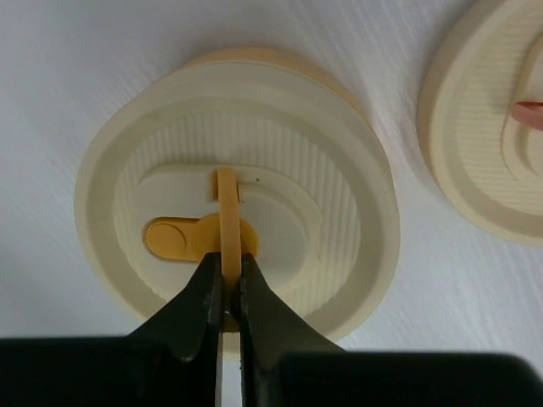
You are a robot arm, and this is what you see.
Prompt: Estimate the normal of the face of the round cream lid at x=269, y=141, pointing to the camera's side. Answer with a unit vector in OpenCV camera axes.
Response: x=-0.03, y=0.48, z=-0.88

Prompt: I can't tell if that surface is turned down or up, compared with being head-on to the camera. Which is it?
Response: down

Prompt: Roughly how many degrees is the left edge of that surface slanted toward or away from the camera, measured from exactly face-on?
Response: 2 deg away

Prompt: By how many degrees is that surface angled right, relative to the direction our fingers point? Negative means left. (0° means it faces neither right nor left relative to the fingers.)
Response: -6

